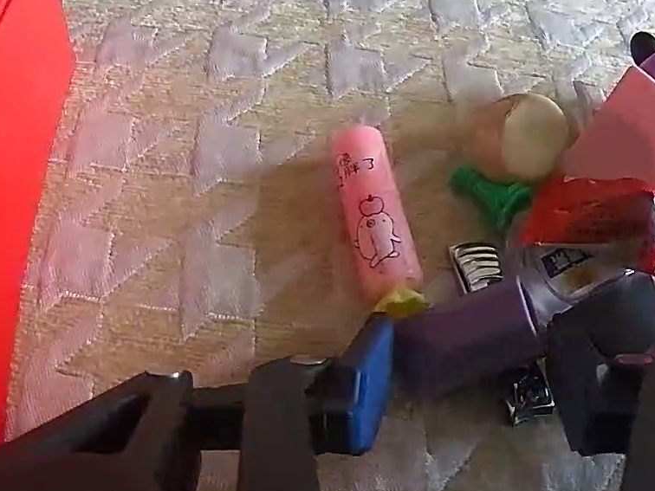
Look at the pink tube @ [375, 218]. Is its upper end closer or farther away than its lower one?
farther away

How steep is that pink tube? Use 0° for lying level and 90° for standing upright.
3°

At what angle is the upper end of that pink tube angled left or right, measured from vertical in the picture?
14° left

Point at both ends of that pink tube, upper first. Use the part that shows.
[353, 125] and [398, 311]

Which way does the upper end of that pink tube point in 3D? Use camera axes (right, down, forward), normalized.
[-0.18, -0.87, 0.45]

